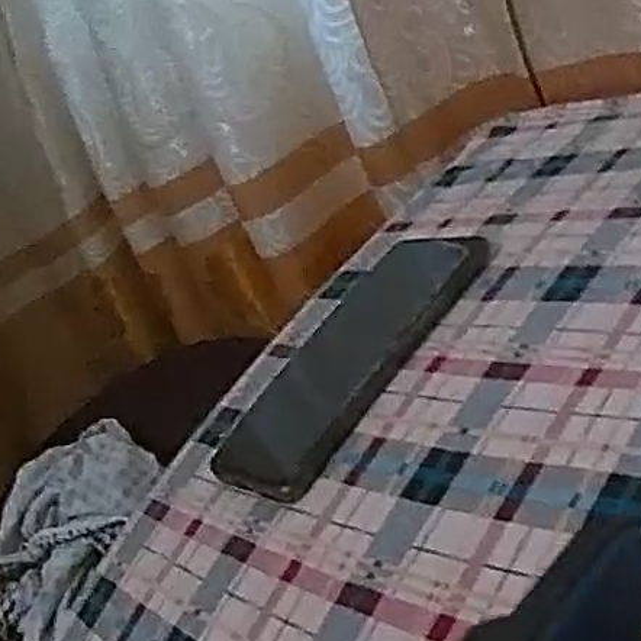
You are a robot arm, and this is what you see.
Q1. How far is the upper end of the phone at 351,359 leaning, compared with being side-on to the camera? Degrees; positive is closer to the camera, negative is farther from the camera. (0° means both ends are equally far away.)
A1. -27

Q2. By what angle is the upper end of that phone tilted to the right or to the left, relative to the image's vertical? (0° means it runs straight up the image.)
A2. Right by 38 degrees

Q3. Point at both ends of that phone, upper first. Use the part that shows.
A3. 470,220 and 245,505

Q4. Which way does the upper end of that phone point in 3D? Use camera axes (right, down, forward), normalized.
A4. x=0.63, y=-0.64, z=0.45

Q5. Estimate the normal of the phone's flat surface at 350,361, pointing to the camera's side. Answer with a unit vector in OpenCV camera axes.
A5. x=-0.51, y=-0.77, z=-0.39

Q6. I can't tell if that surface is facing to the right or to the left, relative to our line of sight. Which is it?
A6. Left

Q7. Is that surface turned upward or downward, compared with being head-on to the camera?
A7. Up

